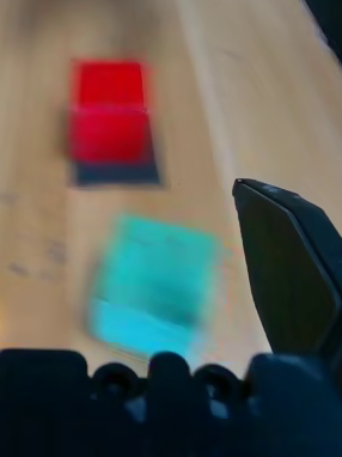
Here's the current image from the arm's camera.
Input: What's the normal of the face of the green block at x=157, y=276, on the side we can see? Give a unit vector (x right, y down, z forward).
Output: (0.13, -0.55, -0.83)
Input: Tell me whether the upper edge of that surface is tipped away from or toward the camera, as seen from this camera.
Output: away
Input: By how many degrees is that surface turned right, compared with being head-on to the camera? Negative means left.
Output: 7
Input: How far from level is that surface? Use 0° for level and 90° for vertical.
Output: 2 degrees
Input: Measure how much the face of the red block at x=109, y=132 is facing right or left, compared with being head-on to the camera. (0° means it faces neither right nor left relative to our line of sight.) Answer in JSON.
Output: {"direction": "right", "degrees": 2}
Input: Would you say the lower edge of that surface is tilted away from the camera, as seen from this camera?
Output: yes
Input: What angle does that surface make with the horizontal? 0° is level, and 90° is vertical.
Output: 88 degrees
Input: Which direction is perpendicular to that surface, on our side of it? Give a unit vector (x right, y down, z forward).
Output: (0.09, 0.83, -0.55)
